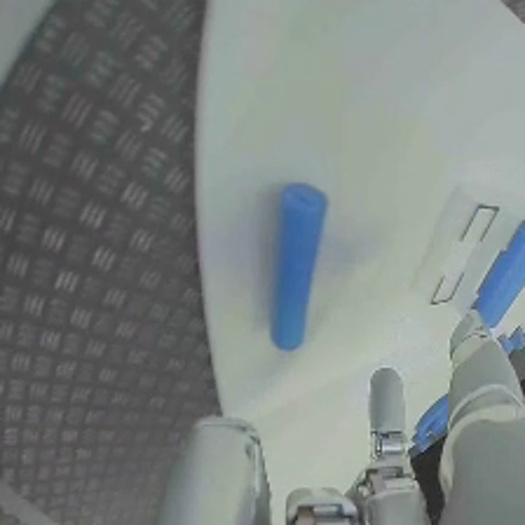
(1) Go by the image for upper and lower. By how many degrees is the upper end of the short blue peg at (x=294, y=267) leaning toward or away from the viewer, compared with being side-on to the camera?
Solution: toward by 36 deg
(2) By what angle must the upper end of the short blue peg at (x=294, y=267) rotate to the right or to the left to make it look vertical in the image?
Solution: turn it left by 7 deg
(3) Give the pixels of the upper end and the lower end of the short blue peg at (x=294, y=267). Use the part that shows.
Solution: (x=306, y=184) and (x=286, y=350)
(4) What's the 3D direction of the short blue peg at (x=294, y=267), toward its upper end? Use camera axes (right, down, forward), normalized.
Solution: x=0.04, y=-0.82, z=-0.57
